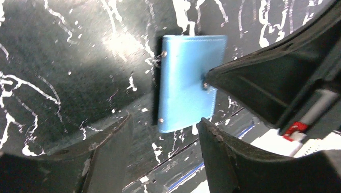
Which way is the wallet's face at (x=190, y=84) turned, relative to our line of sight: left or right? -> right
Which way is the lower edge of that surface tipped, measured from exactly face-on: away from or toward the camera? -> away
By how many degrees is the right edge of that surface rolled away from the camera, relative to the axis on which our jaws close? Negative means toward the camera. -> 30
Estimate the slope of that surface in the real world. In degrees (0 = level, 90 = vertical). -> 3°
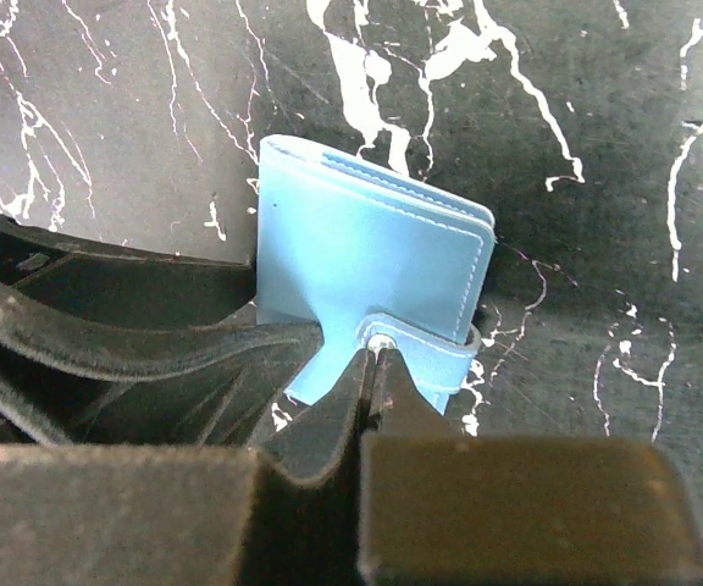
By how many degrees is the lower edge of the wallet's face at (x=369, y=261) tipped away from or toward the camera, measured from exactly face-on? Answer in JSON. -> {"direction": "away", "degrees": 28}
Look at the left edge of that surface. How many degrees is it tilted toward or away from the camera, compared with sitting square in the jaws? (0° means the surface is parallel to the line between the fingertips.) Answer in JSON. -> {"direction": "away", "degrees": 23}
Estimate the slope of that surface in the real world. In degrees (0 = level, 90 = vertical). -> 3°
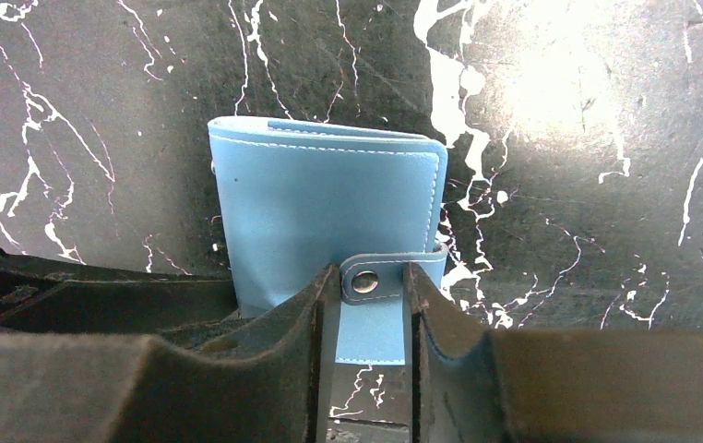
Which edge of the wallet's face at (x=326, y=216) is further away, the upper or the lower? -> the lower edge
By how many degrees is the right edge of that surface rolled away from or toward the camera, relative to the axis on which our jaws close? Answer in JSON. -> {"direction": "toward", "degrees": 3}
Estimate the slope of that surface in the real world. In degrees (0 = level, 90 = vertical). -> 3°
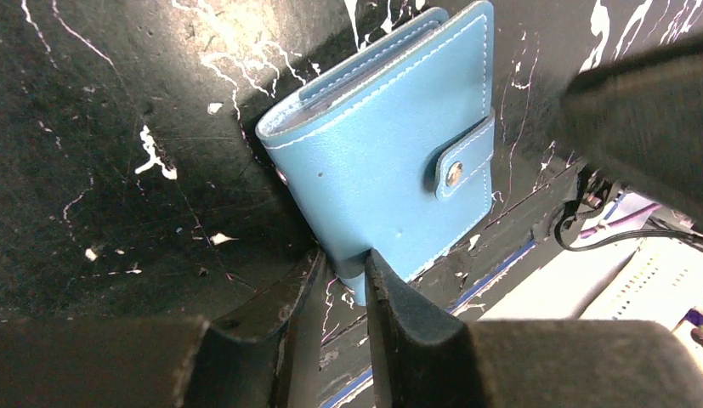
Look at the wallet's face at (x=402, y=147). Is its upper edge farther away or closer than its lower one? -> closer
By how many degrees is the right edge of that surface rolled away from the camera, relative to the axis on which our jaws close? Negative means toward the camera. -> 33
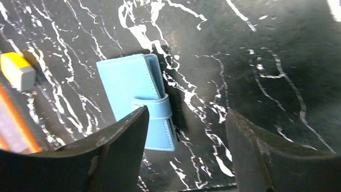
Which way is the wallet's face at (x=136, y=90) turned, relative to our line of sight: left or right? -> left
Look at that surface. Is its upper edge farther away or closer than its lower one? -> closer
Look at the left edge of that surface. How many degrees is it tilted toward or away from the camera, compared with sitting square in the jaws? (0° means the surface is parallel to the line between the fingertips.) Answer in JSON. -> {"direction": "away", "degrees": 27}
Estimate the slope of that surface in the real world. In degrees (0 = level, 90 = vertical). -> 1°
